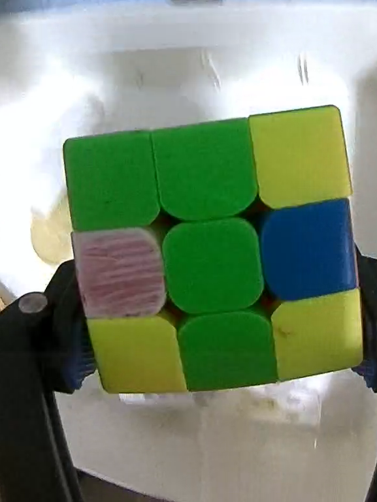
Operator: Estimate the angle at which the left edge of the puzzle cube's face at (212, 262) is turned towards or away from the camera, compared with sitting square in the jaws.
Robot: 1° away
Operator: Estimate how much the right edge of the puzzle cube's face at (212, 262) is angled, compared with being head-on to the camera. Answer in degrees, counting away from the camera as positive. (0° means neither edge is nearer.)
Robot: -2
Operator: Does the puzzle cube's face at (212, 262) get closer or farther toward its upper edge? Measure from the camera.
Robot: Closer
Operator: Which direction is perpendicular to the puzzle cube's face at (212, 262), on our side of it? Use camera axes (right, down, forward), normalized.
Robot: x=-0.10, y=0.18, z=-0.98
